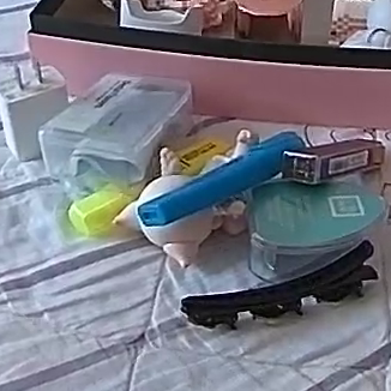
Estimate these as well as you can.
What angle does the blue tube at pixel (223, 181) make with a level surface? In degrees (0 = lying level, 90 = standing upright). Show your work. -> Ends: right (303, 136); left (141, 224)
Axis, left to right (right, down, forward): (0.72, -0.41, 0.56)
Up: (-0.03, -0.69, -0.72)
Result: 8 deg.
